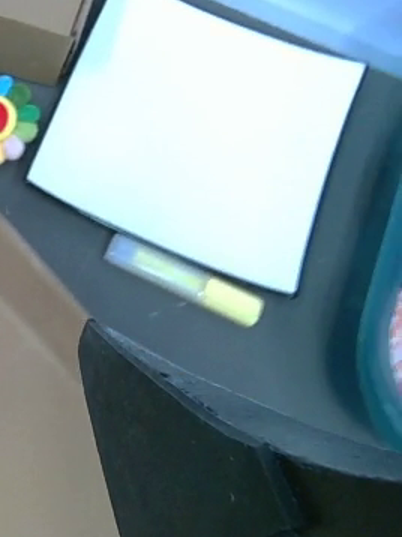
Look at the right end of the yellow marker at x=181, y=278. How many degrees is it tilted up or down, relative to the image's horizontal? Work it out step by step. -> Ends: right x=260, y=316; left x=109, y=244
Result: 25° down
